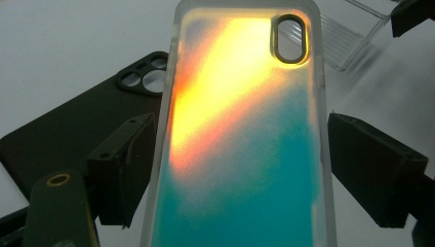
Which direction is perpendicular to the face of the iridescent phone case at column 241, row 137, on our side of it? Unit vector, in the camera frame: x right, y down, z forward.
x=-0.03, y=-0.28, z=-0.96
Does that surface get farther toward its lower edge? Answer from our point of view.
no
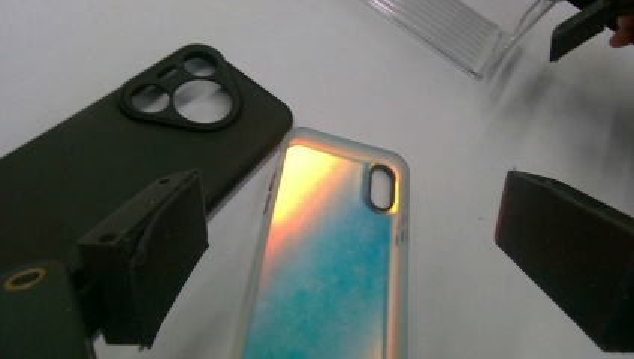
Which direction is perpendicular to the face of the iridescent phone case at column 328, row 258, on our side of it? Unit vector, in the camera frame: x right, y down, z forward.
x=0.27, y=-0.45, z=-0.85
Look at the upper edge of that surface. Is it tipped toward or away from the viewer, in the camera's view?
away from the viewer
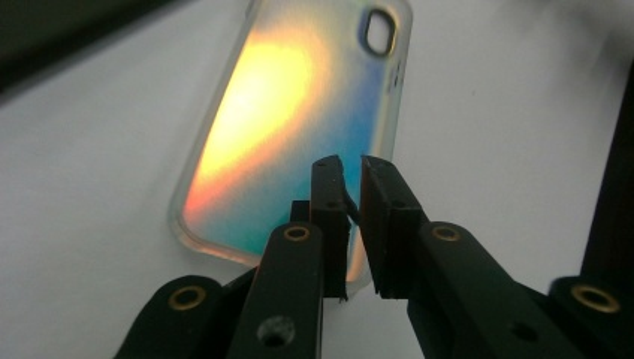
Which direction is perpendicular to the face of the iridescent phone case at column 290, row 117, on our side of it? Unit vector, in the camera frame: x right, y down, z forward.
x=0.41, y=-0.26, z=-0.87
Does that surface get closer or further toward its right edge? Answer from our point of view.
further
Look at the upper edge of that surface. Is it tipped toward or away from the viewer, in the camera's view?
away from the viewer
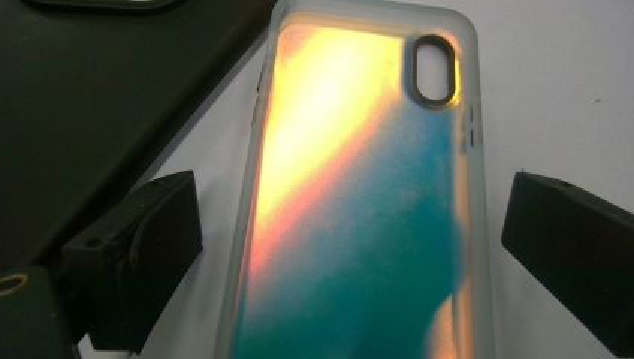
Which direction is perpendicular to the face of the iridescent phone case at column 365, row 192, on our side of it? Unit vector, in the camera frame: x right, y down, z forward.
x=0.09, y=-0.29, z=-0.95
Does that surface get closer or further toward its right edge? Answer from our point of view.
further
